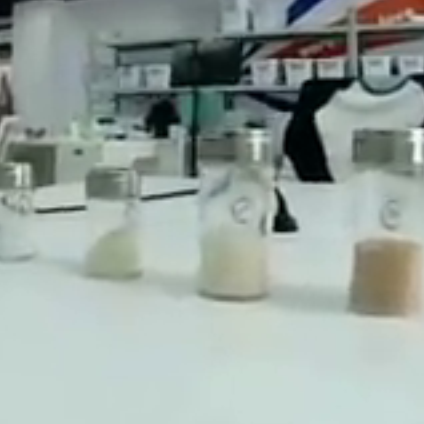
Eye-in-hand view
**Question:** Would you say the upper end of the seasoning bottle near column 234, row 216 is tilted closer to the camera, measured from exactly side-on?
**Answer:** yep

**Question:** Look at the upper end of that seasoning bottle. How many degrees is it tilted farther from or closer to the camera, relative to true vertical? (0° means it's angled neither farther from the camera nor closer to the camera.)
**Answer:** 0 deg

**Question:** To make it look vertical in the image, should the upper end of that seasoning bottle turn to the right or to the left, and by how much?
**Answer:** turn it 1 deg left

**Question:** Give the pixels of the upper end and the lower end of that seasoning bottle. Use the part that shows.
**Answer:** column 235, row 131 and column 231, row 300

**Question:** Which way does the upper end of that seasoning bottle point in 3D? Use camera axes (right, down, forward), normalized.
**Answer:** (0.02, -0.99, -0.16)

